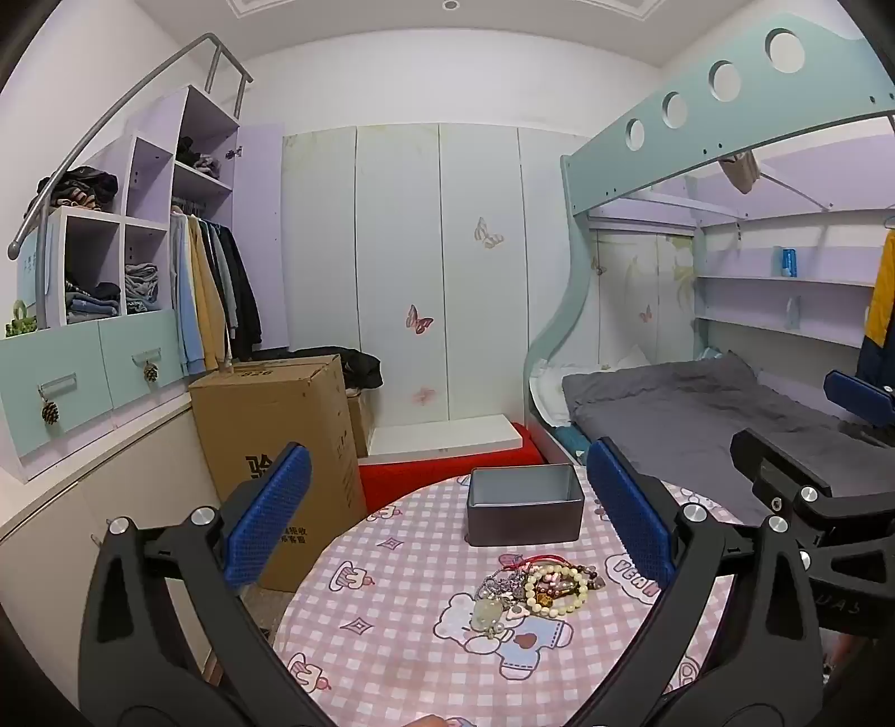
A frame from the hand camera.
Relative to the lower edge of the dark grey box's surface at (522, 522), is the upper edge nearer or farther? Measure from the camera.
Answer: nearer
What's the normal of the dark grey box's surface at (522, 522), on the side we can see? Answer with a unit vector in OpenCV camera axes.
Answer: [-0.13, 0.21, -0.97]
